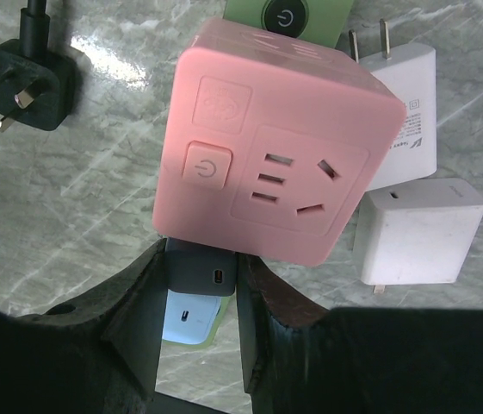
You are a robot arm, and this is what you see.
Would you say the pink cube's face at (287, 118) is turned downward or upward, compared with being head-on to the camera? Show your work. Normal (right, down, forward): (0.00, 0.56, -0.83)
Result: Down
